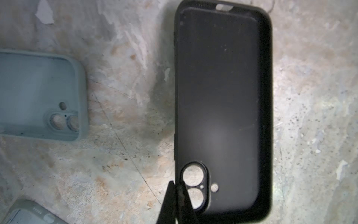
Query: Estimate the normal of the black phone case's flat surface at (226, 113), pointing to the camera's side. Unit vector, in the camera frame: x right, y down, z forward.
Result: x=0.14, y=-0.01, z=-0.99
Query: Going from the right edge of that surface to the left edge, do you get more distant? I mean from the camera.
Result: No
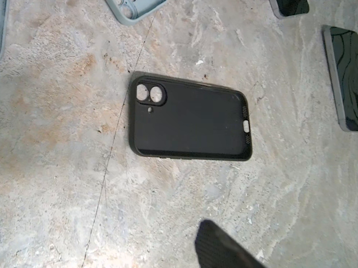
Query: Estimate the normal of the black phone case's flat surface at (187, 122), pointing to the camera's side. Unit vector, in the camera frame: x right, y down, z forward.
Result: x=0.63, y=-0.09, z=-0.77
